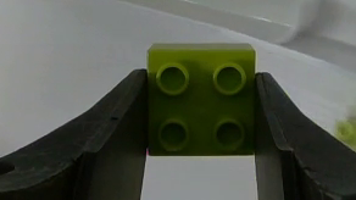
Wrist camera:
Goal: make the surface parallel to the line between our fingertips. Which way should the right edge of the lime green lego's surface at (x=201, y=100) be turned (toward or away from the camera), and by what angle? turn it away from the camera by 1 degree
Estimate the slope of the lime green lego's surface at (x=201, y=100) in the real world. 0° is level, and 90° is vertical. 30 degrees
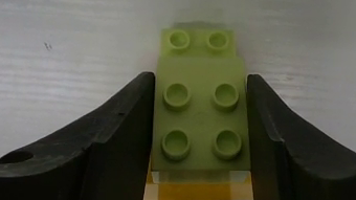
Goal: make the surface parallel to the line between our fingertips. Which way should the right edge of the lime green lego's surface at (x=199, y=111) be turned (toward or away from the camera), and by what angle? turn it toward the camera by 3 degrees
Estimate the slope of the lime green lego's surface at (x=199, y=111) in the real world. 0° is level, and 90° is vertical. 49 degrees
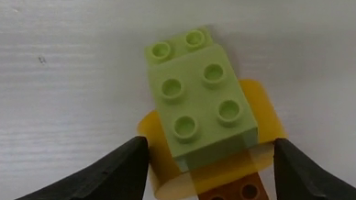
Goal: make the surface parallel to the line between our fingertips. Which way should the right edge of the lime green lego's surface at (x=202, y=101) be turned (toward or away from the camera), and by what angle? turn it away from the camera by 3 degrees
